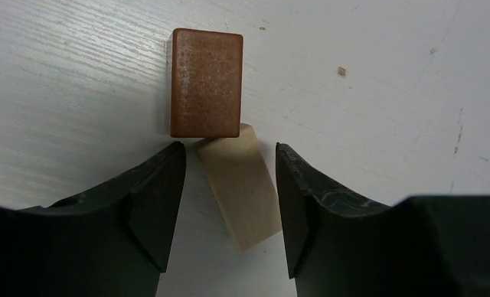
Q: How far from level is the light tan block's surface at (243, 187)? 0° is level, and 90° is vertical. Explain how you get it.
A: Normal (right, down, forward): (0.32, 0.16, -0.93)
Up: (0.32, 0.19, -0.93)
Result: 1°
